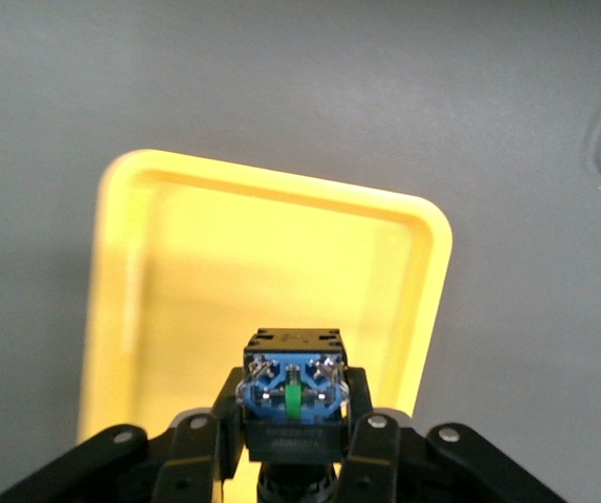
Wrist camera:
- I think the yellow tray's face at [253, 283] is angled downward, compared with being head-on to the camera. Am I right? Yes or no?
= Yes
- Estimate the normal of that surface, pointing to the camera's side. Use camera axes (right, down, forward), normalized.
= x=0.00, y=0.17, z=-0.99
